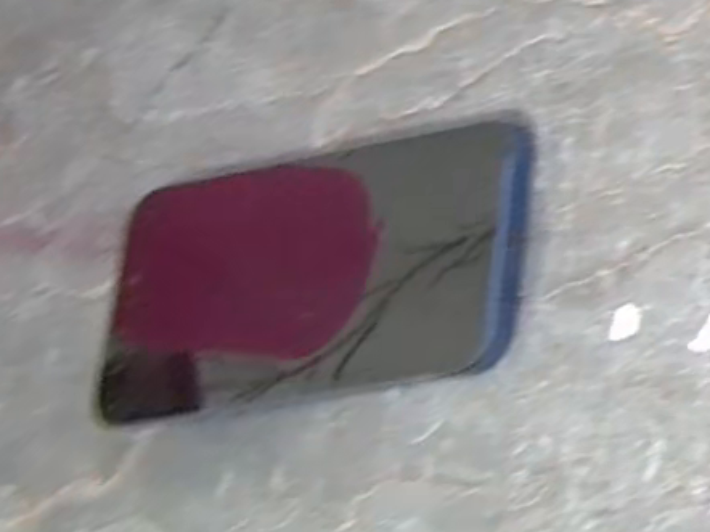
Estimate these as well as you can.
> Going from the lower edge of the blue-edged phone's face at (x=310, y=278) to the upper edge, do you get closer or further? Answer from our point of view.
Further
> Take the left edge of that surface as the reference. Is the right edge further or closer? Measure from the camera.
Closer
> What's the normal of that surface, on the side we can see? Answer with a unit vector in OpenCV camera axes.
[-0.80, -0.14, -0.58]
